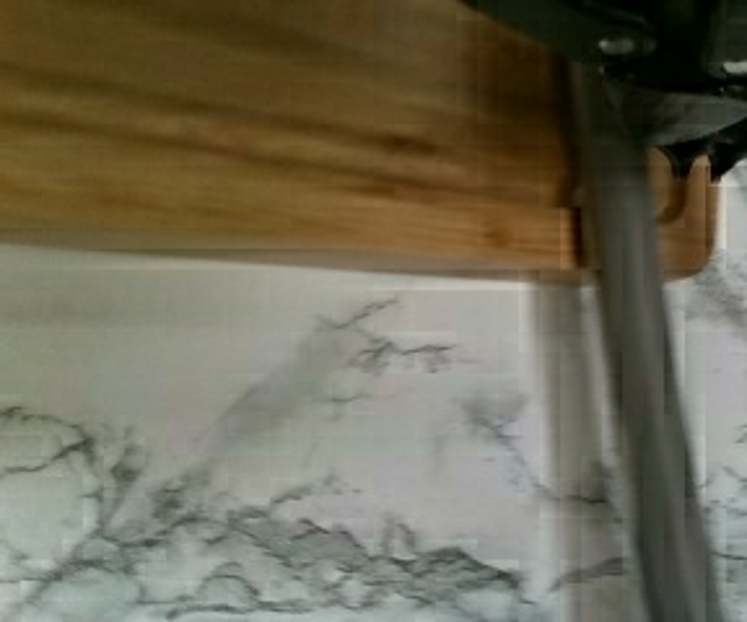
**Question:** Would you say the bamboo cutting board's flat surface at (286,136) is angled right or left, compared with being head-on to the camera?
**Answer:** Right

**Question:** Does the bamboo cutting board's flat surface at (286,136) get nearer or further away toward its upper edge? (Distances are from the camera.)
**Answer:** Further away

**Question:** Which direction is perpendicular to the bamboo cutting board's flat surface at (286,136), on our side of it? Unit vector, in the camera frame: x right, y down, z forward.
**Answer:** (0.45, -0.15, -0.88)

